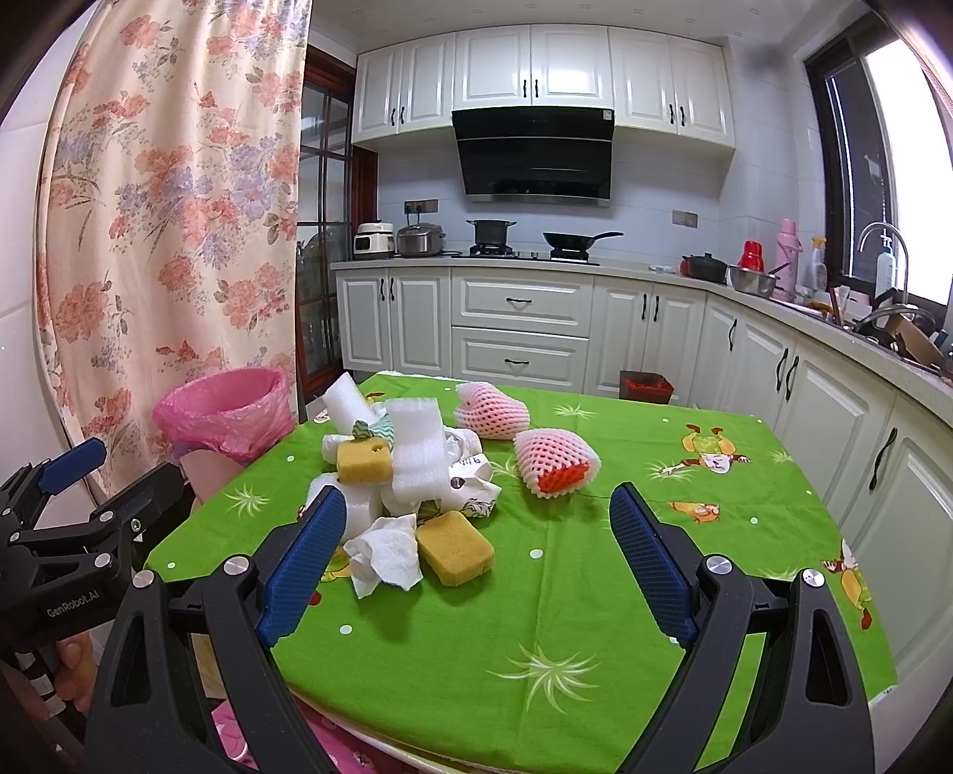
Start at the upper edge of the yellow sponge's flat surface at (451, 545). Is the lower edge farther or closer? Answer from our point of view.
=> closer
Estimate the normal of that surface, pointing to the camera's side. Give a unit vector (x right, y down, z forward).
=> (-0.03, -0.88, -0.47)
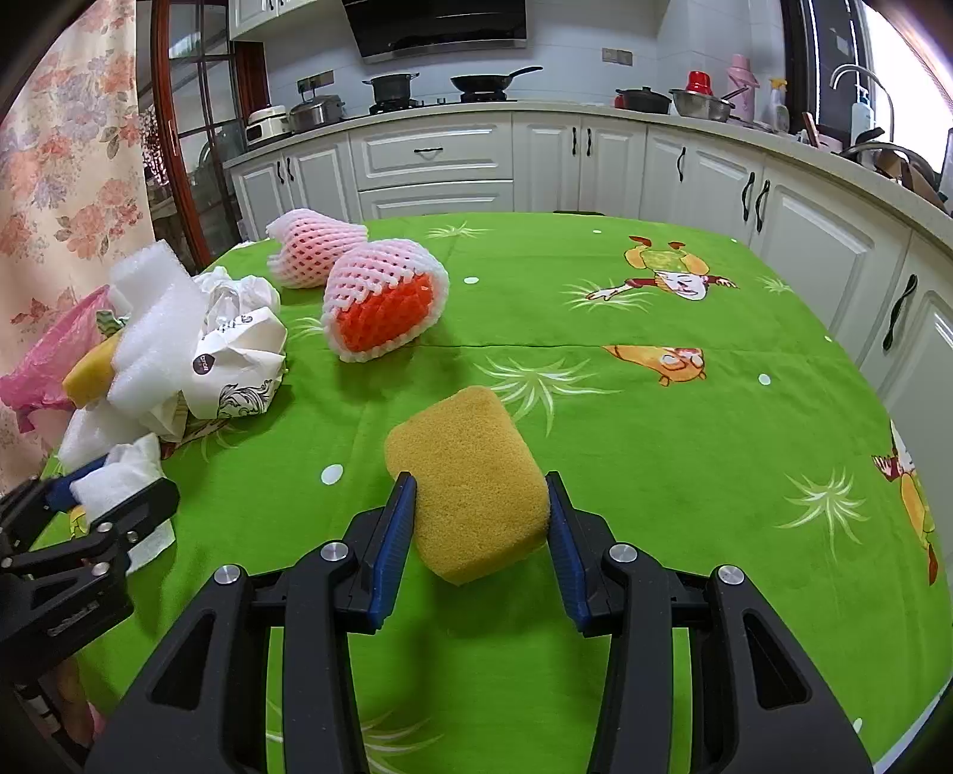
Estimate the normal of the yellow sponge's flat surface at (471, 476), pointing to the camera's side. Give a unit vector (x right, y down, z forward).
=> (-0.25, -0.66, -0.71)
